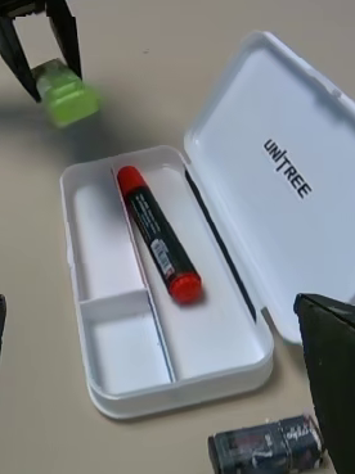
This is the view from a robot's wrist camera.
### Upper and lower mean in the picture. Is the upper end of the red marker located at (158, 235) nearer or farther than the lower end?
farther

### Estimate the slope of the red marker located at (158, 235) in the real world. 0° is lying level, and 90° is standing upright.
0 degrees

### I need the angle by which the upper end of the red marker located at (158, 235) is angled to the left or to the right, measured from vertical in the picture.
28 degrees left

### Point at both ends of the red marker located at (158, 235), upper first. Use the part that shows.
(123, 168) and (193, 302)

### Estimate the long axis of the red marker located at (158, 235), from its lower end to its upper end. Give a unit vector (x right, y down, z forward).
x=-0.34, y=-0.59, z=0.73

